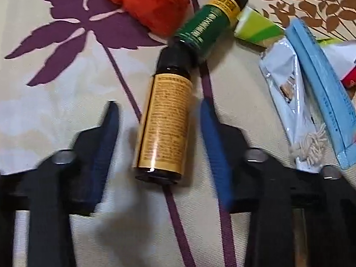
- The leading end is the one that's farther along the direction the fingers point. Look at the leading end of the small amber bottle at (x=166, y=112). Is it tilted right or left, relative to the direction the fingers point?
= right
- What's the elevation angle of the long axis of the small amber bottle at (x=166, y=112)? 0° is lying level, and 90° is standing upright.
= 0°
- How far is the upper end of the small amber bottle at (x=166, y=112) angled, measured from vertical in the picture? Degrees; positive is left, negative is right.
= -9
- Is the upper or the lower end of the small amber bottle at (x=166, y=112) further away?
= upper
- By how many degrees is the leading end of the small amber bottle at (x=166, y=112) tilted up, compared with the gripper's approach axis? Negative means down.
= 35
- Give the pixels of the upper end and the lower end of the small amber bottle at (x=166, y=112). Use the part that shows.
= (x=176, y=41) and (x=154, y=183)
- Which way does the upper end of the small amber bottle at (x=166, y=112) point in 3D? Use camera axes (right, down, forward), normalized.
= [0.11, -0.93, 0.35]
